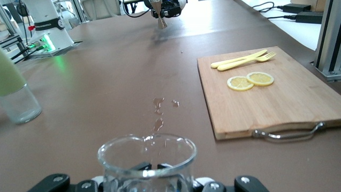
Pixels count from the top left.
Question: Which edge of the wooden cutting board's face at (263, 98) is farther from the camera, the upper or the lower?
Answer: Upper.

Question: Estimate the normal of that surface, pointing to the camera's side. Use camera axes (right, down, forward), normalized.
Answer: x=-0.16, y=-0.82, z=-0.54

